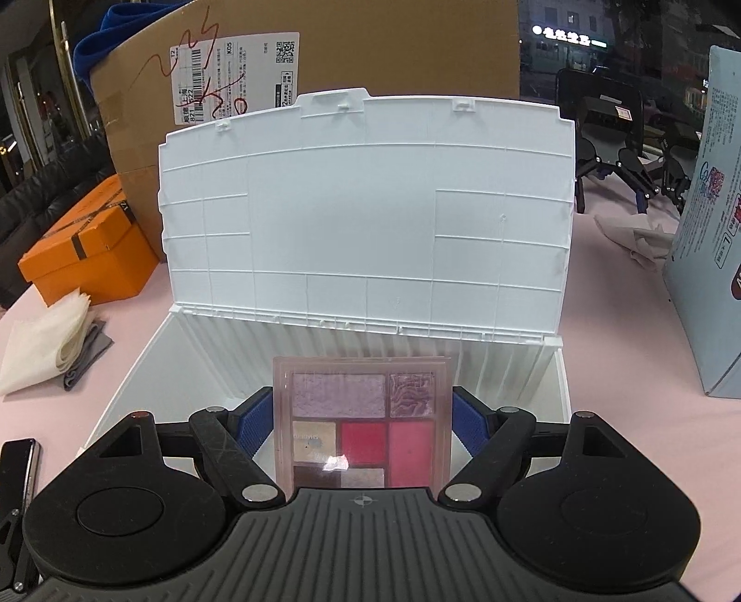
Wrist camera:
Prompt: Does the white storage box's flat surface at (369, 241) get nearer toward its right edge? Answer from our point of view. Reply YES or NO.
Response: YES

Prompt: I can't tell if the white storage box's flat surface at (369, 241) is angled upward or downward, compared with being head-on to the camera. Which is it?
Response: down

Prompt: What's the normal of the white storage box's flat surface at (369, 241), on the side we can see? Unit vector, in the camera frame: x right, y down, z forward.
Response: (-0.22, 0.32, -0.92)

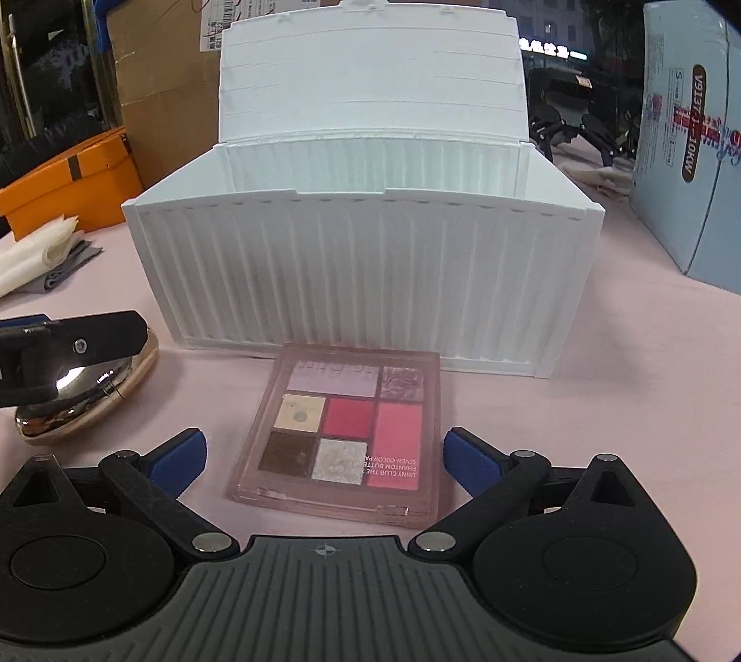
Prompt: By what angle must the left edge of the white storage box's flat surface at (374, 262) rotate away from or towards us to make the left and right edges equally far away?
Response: turn it 7° towards us

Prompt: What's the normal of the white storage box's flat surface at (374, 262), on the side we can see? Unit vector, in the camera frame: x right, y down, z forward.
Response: (-0.12, 0.65, -0.75)

